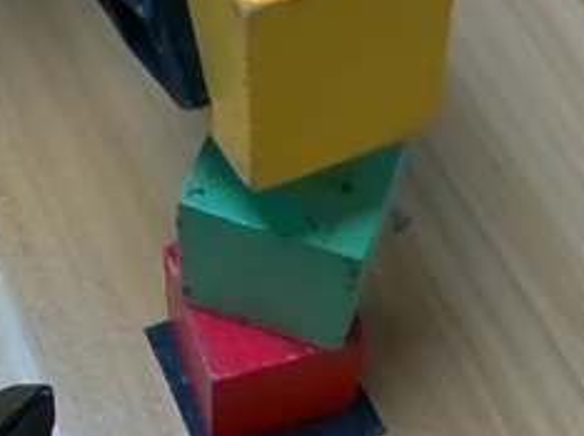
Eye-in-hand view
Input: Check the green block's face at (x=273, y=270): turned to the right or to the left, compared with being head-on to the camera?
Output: Left.
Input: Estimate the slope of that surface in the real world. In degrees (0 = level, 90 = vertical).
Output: 90°.
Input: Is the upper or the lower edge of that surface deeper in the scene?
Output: The lower edge.
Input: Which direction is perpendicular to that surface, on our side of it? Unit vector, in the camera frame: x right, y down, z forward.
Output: [-0.31, 0.76, -0.57]
